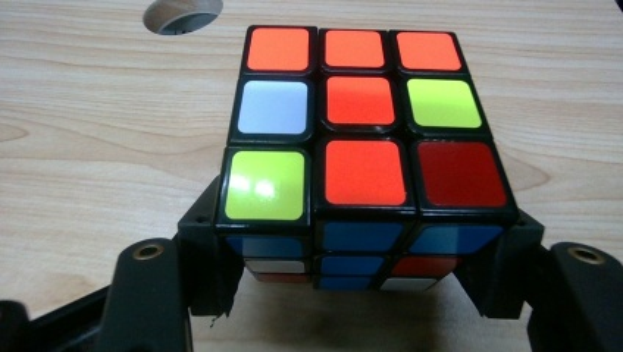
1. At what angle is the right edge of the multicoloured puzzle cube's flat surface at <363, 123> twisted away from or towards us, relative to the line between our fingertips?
Towards us by 2°
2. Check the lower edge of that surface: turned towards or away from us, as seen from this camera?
Towards us
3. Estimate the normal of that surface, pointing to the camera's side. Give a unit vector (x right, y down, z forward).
(-0.03, -0.48, -0.88)
